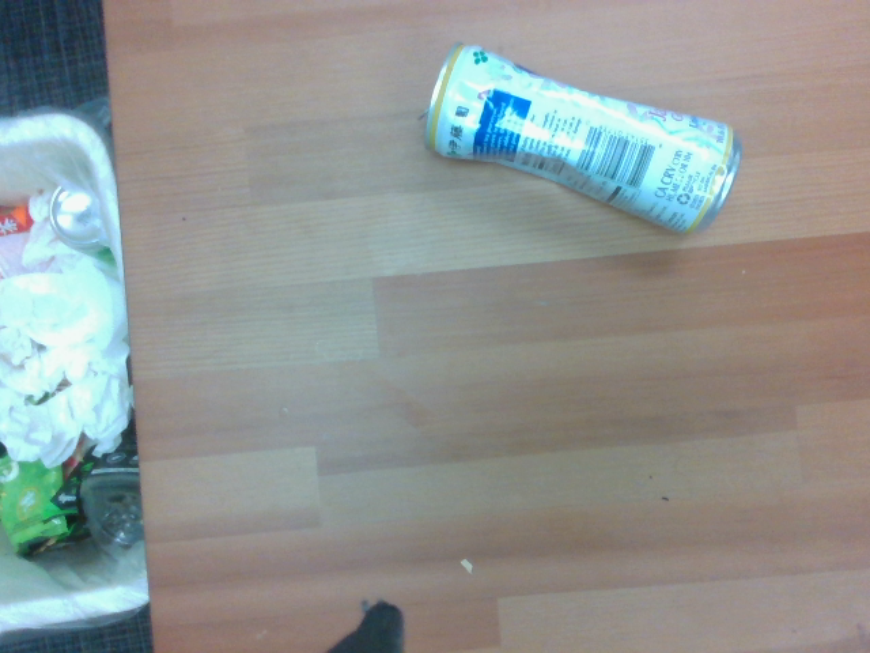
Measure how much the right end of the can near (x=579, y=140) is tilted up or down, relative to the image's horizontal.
18° down
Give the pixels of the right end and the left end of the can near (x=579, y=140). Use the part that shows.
(x=731, y=191) and (x=432, y=91)
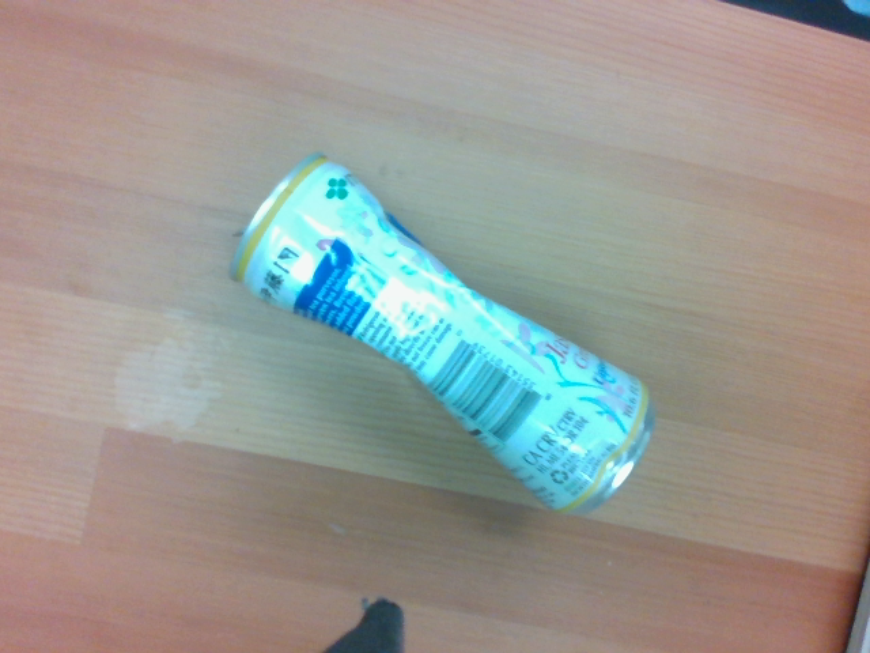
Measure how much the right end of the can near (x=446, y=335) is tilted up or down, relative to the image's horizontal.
37° down
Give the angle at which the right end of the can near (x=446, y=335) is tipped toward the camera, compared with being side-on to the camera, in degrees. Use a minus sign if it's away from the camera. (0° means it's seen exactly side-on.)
-4
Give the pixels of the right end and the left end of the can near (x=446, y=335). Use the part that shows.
(x=631, y=471) and (x=265, y=200)
